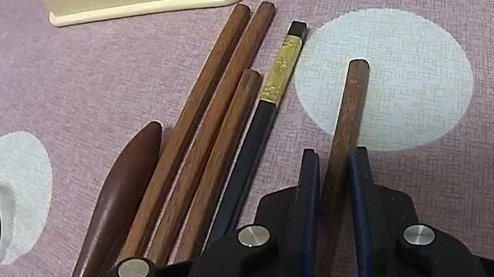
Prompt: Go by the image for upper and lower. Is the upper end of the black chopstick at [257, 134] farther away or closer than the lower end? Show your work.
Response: Ends: upper [300, 21]; lower [217, 246]
Axis, lower to upper (right, down, forward): [0.34, -0.88, 0.33]
Result: farther away

